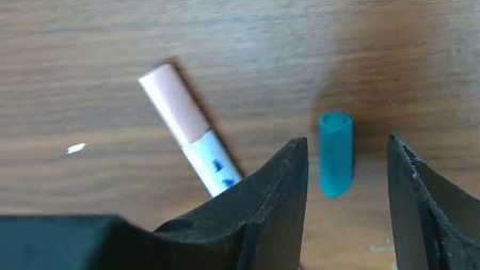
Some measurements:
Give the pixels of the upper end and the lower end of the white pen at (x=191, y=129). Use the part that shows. (x=152, y=69) and (x=228, y=188)
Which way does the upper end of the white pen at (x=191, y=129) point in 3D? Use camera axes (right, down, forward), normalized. [-0.49, -0.83, -0.27]
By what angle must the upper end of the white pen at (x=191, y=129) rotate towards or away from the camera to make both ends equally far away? Turn it away from the camera by 12 deg
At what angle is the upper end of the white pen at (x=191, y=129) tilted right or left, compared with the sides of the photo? Left by 33 deg
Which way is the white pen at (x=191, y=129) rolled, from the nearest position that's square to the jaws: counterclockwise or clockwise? Counterclockwise
